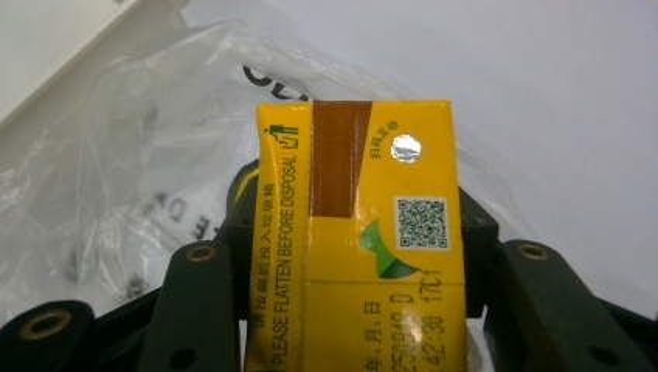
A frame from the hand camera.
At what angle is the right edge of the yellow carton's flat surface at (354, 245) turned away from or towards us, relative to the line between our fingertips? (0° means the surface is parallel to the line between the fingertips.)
3 degrees towards us
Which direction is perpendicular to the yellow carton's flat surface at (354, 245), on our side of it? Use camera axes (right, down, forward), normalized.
[-0.05, -0.24, -0.97]
